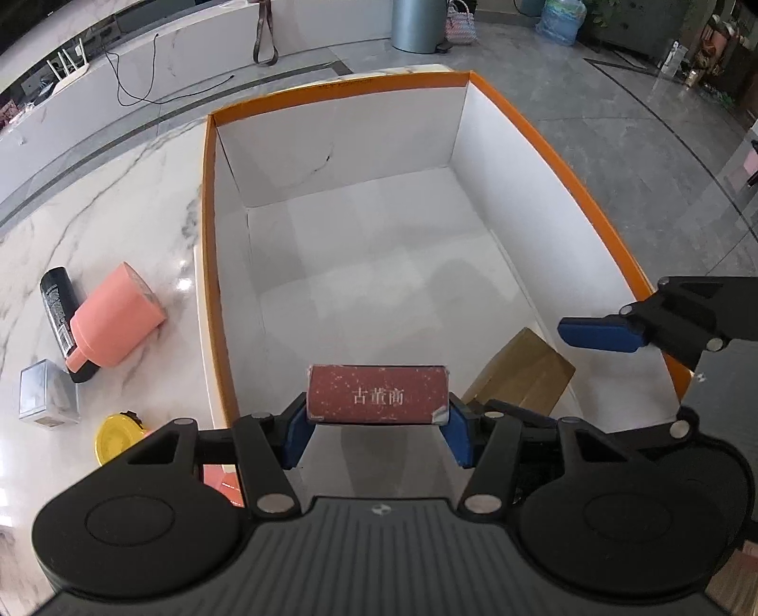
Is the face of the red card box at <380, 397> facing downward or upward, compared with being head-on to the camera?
up
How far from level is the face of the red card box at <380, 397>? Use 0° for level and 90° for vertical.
1°
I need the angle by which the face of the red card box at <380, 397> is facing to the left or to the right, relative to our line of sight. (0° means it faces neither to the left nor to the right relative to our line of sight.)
0°
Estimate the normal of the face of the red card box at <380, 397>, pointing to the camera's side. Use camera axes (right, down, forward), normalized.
x=0.00, y=-0.45, z=-0.89
